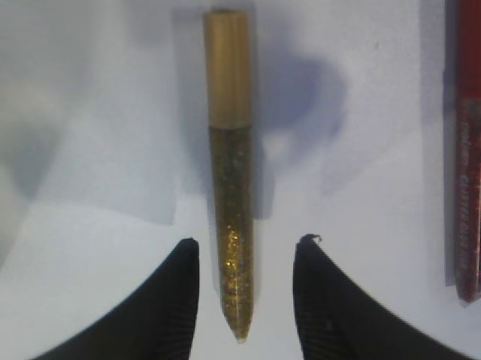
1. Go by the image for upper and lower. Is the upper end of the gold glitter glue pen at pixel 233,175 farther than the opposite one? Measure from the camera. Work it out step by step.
Ends: upper 226,10; lower 239,342
Axis, lower to upper (right, down, forward): x=-0.03, y=-0.90, z=-0.44
Result: no
